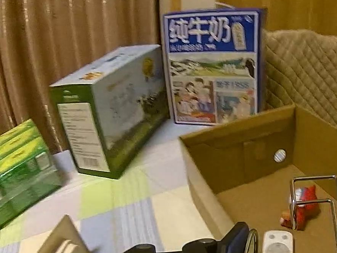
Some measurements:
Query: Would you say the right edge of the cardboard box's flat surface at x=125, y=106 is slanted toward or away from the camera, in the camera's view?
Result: away
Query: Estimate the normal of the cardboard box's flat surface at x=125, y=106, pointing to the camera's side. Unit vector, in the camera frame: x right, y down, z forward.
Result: (0.89, 0.05, -0.45)
